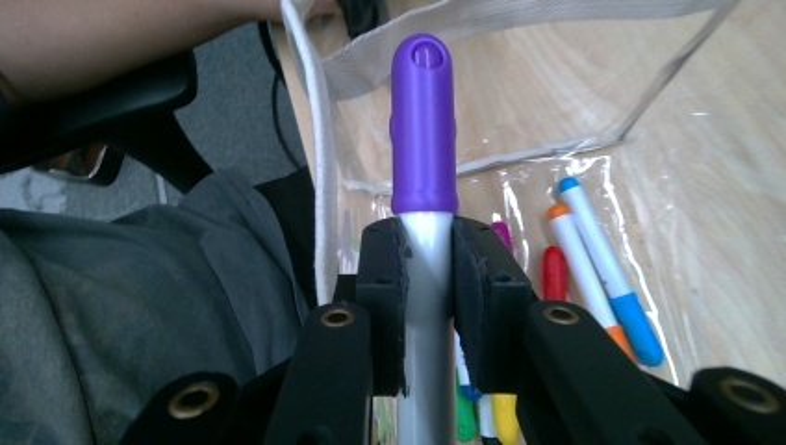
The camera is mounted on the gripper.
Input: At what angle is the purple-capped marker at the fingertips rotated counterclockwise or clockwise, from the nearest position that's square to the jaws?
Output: Counterclockwise by 3 degrees
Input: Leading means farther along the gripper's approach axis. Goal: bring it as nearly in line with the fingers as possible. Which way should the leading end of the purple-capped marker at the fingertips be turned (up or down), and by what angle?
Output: Turn it down by 69 degrees
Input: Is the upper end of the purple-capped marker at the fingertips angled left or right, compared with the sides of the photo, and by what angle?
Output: Left by 2 degrees
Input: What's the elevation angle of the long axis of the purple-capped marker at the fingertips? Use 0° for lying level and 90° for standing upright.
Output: 11 degrees
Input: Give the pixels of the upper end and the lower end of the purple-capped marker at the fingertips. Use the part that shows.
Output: x=419, y=33 and x=427, y=214
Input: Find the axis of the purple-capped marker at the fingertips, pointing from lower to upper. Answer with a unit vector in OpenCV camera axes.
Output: [-0.04, -1.00, 0.06]
